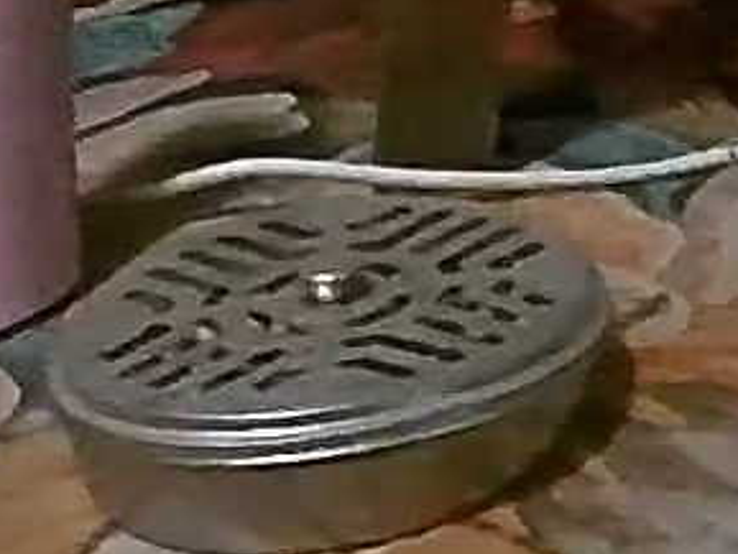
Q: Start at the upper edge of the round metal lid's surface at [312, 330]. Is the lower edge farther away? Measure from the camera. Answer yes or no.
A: No.
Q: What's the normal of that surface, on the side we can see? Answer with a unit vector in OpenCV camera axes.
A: x=-0.04, y=-0.90, z=-0.43
